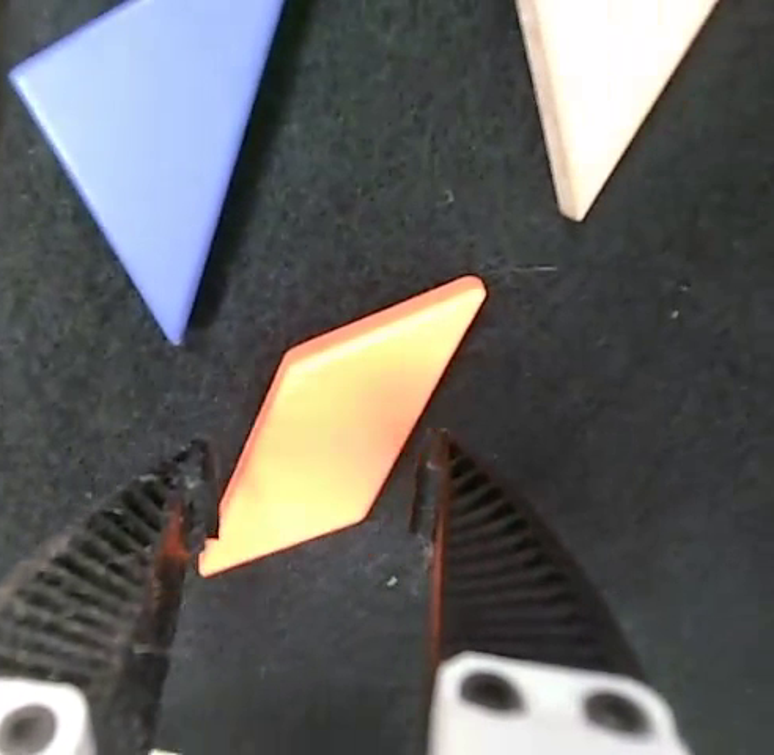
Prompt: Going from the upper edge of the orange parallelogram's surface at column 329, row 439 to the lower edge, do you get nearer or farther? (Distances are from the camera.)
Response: farther

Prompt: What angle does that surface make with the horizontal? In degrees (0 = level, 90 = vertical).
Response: 5°

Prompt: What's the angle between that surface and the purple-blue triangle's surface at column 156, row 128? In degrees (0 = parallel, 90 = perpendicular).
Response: 3°

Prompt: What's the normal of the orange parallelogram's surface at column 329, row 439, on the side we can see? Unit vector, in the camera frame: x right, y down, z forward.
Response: (0.19, 0.46, -0.87)

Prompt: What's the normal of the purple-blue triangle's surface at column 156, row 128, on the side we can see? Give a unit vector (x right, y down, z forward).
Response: (0.19, 0.42, -0.89)

